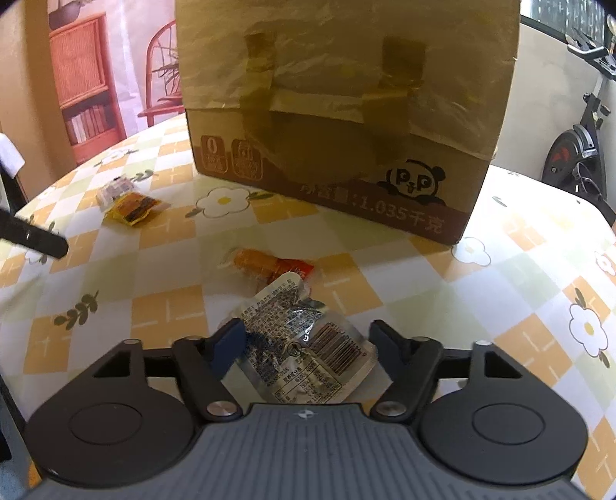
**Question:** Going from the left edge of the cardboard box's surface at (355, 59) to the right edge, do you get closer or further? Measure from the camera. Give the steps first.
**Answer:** Normal (right, down, forward): x=-0.45, y=0.59, z=-0.67
Result: closer

